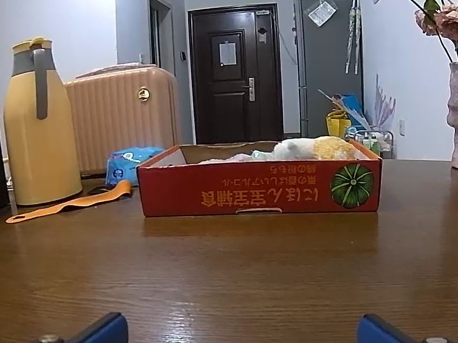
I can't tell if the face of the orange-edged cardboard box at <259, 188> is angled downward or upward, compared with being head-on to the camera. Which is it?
Down.
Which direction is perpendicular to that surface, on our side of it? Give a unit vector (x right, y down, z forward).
x=-0.12, y=0.25, z=-0.96
